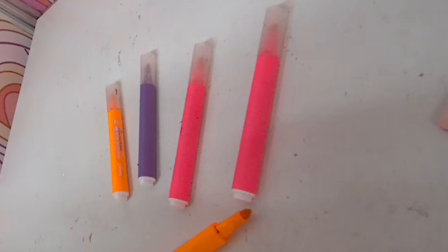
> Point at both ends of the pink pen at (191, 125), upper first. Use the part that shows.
(205, 39) and (178, 208)
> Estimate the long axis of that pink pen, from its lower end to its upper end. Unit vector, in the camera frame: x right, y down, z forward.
[0.13, -0.93, 0.35]
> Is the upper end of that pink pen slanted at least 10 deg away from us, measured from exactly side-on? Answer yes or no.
yes
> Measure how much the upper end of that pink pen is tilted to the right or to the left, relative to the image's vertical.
to the right by 9 deg
